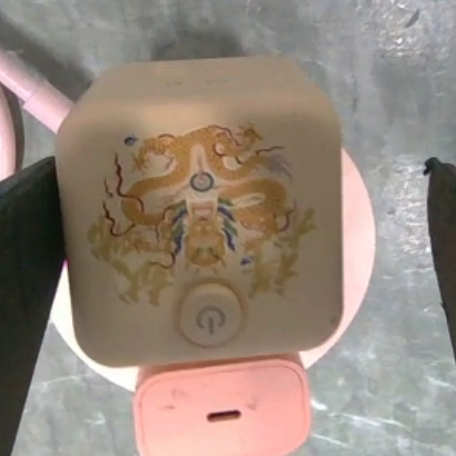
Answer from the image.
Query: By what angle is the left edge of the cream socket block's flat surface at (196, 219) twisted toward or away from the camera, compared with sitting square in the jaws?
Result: Toward the camera by 7°
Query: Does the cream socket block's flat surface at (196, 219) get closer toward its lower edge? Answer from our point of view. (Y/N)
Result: N
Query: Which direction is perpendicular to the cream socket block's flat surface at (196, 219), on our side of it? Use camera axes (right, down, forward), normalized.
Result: [0.05, 0.39, -0.92]
